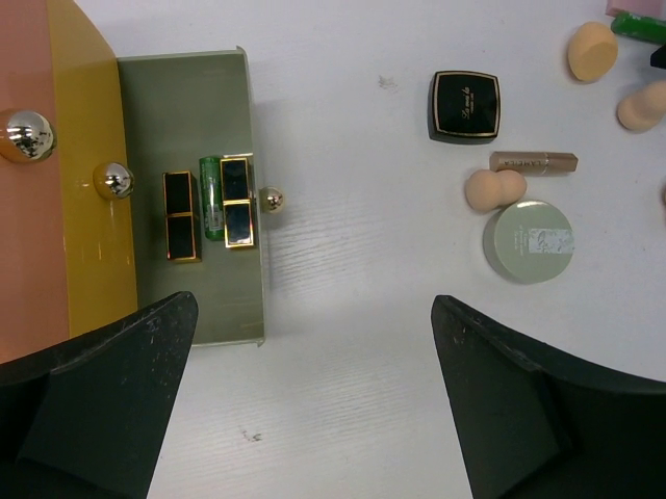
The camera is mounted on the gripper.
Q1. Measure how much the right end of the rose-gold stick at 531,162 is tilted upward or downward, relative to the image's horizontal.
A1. downward by 4°

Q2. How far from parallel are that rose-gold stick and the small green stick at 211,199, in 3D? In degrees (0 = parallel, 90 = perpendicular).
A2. 82°

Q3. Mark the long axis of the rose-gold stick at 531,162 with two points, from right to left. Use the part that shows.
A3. 576,165 and 490,159

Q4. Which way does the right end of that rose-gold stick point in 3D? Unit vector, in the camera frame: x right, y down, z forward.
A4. x=1.00, y=0.05, z=0.04

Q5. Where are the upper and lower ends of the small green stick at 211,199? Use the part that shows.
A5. 208,156 and 215,240

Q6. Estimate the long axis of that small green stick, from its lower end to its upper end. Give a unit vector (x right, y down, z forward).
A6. x=-0.08, y=-1.00, z=0.03

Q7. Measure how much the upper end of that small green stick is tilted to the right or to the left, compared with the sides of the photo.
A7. to the left by 4°

